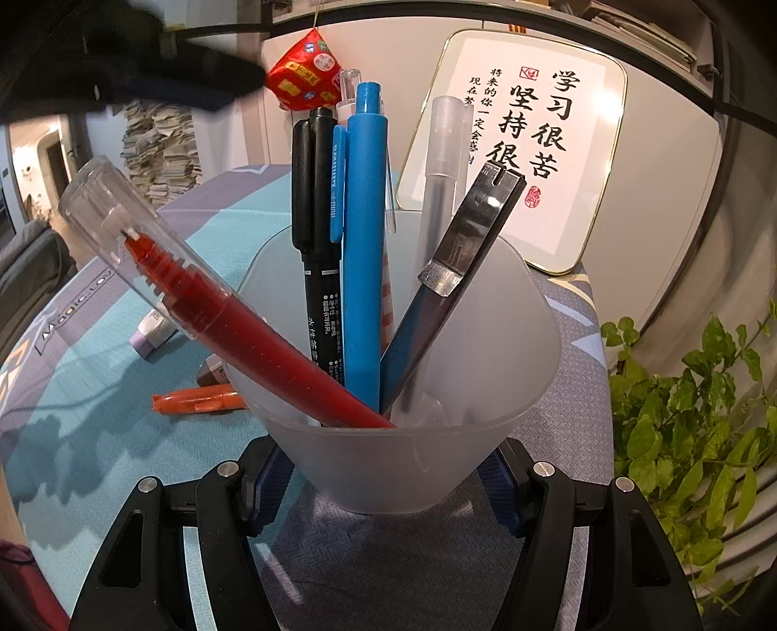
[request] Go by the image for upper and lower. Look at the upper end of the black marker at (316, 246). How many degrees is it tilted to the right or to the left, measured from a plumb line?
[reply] 2° right
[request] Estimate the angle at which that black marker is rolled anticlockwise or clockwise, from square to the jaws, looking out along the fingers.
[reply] 4° anticlockwise
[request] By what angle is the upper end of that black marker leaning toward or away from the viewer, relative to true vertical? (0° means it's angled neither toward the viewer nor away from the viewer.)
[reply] 26° away
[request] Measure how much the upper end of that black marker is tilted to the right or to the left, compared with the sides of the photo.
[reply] 6° left
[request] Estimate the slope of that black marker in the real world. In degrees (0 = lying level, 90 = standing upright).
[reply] 64°
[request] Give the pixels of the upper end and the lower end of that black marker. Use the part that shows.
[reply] (307, 108) and (334, 384)
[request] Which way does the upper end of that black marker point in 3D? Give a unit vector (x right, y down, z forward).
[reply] x=-0.06, y=-0.95, z=-0.31
